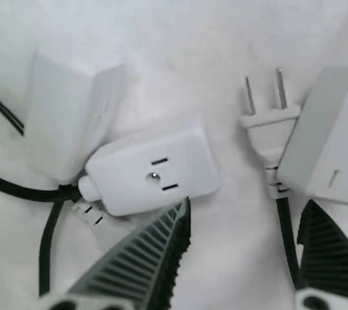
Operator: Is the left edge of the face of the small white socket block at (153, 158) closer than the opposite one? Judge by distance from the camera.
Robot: No
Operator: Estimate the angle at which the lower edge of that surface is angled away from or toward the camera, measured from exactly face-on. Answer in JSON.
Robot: {"direction": "away", "degrees": 22}
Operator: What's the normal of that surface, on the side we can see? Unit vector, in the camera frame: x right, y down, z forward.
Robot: (-0.10, 0.36, -0.93)
